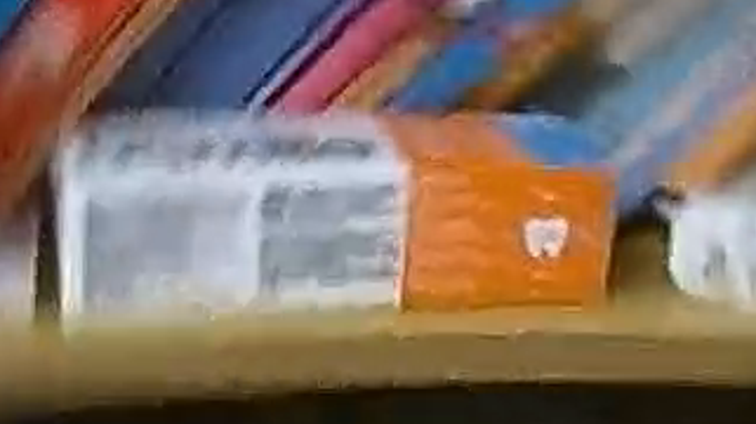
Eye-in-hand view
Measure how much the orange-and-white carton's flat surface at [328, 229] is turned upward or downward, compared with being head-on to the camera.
12 degrees downward

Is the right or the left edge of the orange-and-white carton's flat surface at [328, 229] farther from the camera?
The right edge

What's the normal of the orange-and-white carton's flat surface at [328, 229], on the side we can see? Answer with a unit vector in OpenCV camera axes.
(0.21, 0.20, -0.96)

